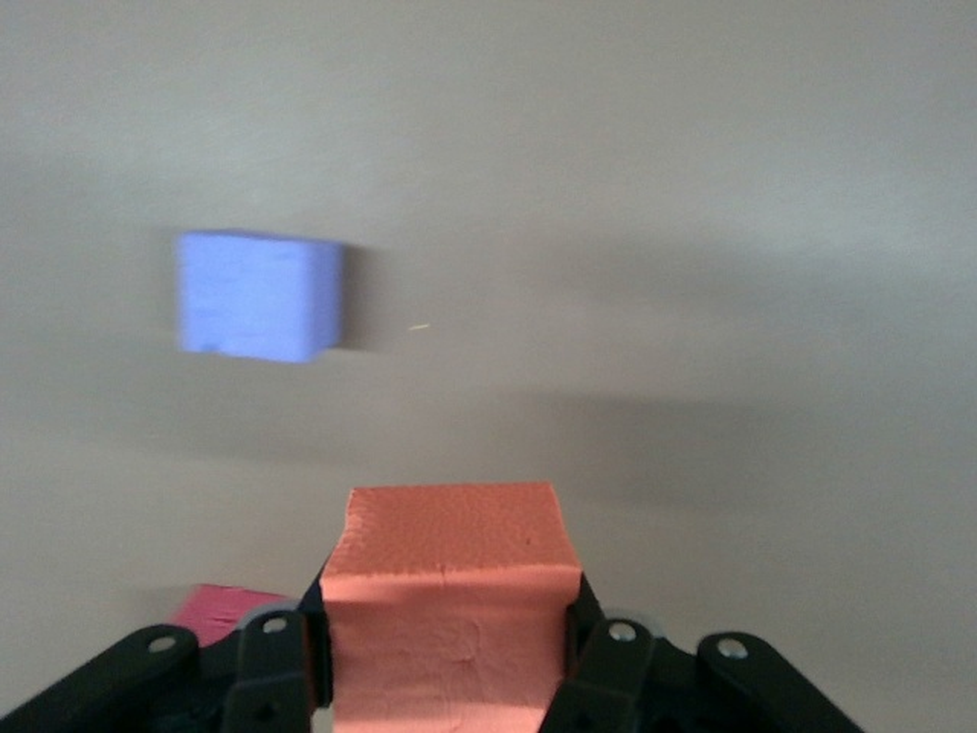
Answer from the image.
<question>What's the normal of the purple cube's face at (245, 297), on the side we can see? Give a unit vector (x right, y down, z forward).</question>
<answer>[0.01, 0.25, -0.97]</answer>
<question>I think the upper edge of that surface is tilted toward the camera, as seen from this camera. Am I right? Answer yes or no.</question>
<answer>yes</answer>
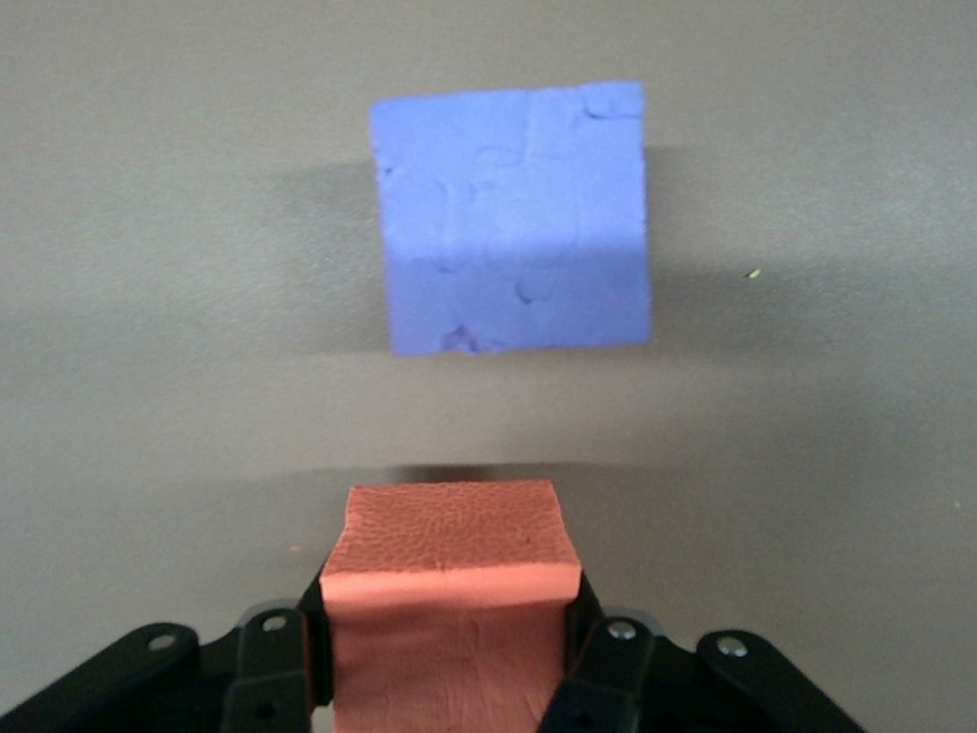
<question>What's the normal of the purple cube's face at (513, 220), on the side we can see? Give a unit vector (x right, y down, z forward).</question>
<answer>[0.00, 0.13, -0.99]</answer>
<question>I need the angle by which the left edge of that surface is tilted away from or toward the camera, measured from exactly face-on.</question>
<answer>3 degrees toward the camera</answer>
